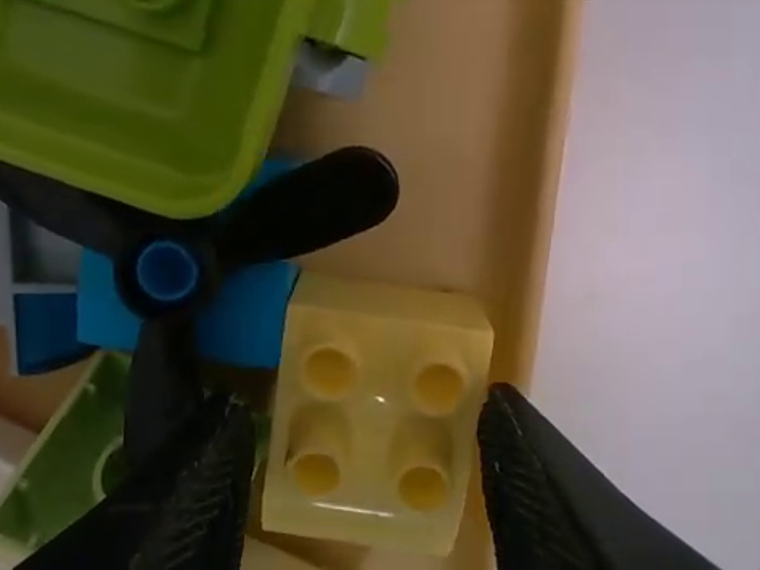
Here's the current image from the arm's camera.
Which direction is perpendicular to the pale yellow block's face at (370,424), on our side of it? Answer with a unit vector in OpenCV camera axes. [0.06, 0.23, -0.97]
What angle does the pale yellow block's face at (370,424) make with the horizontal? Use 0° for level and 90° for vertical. 4°
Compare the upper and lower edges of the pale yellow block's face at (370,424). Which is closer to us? upper
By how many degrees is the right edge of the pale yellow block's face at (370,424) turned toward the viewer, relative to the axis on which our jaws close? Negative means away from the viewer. -2
